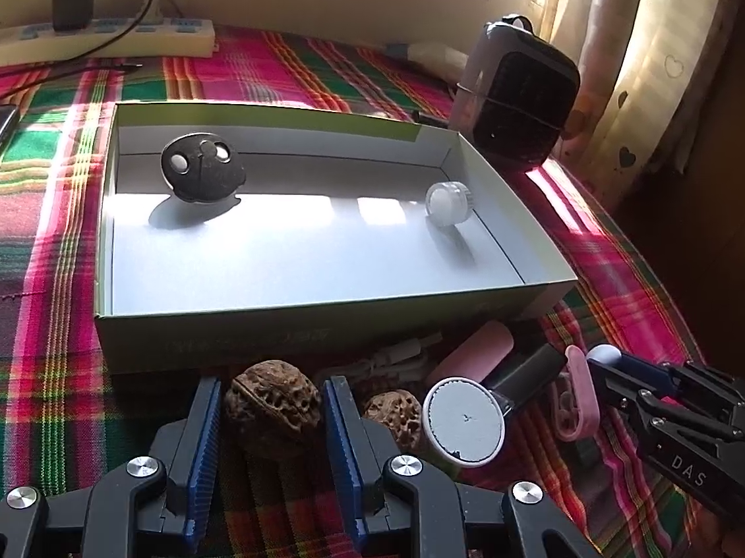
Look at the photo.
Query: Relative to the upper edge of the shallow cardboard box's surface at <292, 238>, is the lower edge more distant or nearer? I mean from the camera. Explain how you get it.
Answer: Normal (right, down, forward): [0.38, -0.63, -0.68]
Result: Nearer.
